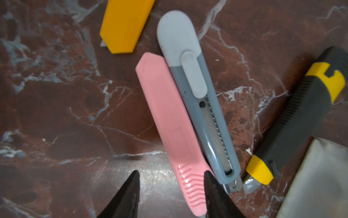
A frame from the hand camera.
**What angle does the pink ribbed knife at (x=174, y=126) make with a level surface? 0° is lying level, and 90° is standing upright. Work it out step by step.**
Ends: lower (x=204, y=214); upper (x=149, y=51)
Axis, upper to lower (right, down, forward): x=0.33, y=0.92, z=0.19
Up: x=0.21, y=0.19, z=-0.96
Result: 3°

